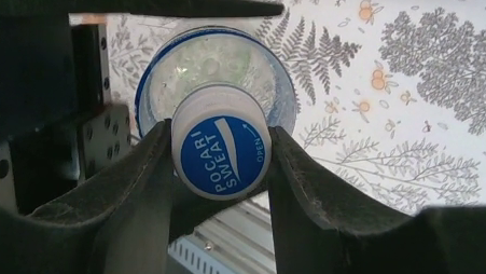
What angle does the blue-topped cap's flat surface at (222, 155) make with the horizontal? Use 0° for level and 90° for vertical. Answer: 50 degrees.
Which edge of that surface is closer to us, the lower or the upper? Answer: The upper edge.
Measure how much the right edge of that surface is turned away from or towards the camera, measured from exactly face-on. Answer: Away from the camera by 8 degrees.
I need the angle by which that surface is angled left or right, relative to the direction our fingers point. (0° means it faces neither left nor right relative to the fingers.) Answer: Right by 10 degrees.
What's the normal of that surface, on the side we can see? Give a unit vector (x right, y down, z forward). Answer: [0.17, 0.32, -0.93]
